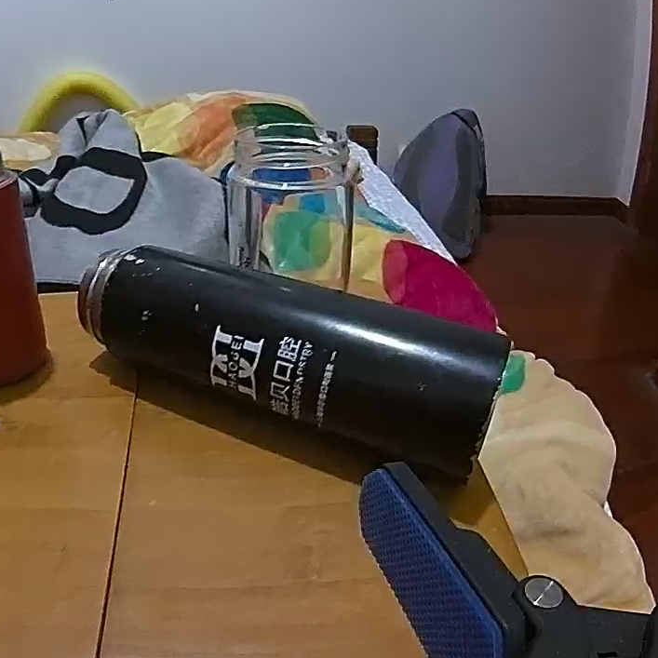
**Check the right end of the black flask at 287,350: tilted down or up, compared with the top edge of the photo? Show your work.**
Ends: right 493,416; left 78,283
Result: Down.

